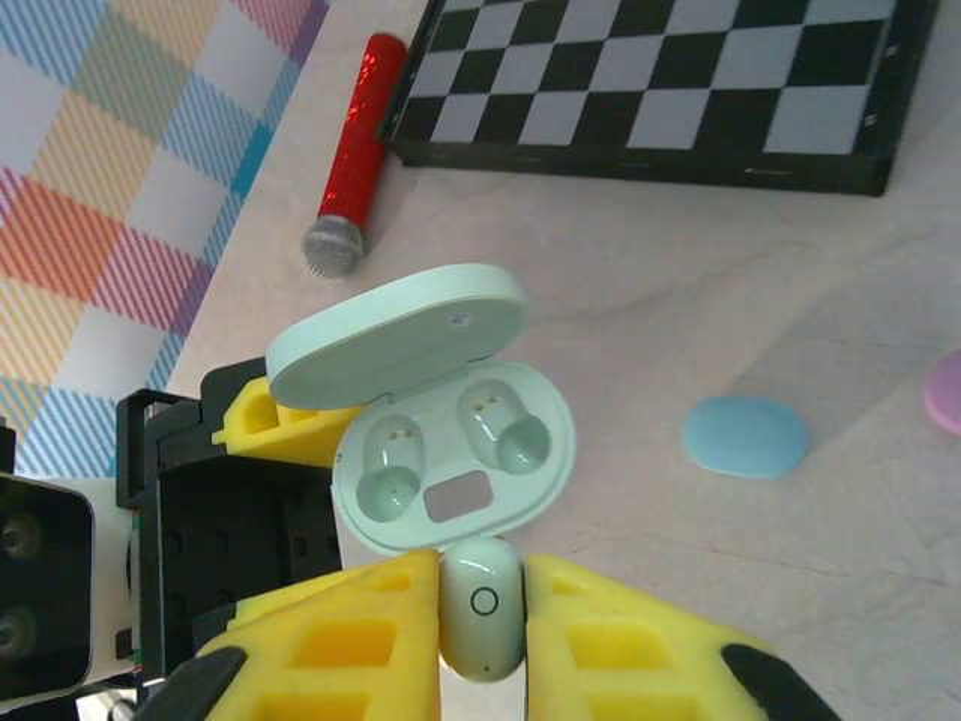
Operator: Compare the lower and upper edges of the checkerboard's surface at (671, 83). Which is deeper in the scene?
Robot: Upper
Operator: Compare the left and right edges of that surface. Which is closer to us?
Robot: Right
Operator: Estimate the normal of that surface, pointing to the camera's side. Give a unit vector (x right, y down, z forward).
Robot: [-0.48, -0.27, -0.84]
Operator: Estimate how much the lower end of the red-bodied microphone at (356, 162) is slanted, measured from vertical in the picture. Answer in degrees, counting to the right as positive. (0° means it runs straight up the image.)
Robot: -13
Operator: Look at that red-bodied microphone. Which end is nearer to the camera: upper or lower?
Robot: Lower
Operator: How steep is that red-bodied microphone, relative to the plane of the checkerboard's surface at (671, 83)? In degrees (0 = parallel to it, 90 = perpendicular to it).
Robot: 1°
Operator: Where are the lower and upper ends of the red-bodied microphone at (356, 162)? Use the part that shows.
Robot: (330, 278) and (385, 33)
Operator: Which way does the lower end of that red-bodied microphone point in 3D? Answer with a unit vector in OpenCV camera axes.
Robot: [-0.15, 0.96, -0.23]
